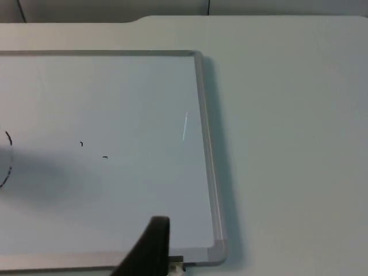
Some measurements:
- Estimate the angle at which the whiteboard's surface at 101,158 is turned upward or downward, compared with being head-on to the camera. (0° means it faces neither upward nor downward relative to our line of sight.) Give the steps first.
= Normal (right, down, forward): (0.03, -0.67, -0.74)
Result: up by 39°
